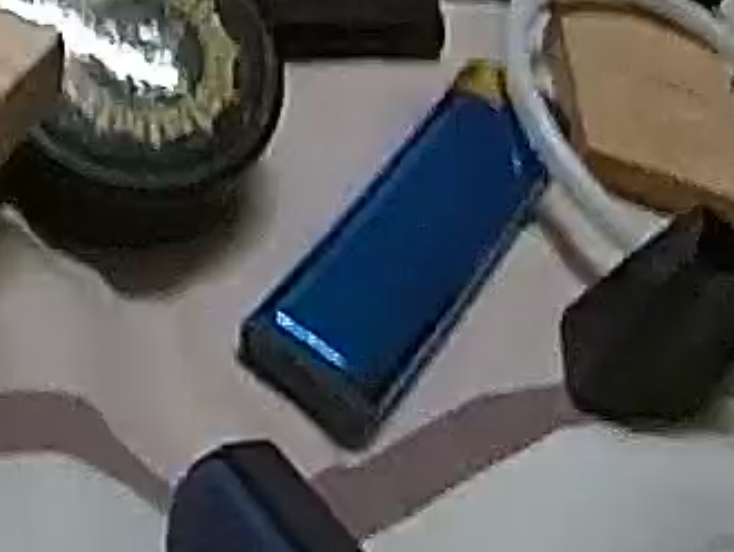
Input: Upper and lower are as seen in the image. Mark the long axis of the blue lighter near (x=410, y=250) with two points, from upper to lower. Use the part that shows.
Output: (x=522, y=90) and (x=290, y=405)
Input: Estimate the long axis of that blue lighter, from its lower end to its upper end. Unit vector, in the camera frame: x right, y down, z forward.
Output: x=0.44, y=-0.54, z=0.71
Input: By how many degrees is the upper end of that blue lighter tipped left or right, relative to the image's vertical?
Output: Right by 36°
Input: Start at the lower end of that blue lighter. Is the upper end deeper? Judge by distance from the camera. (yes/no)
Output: Yes
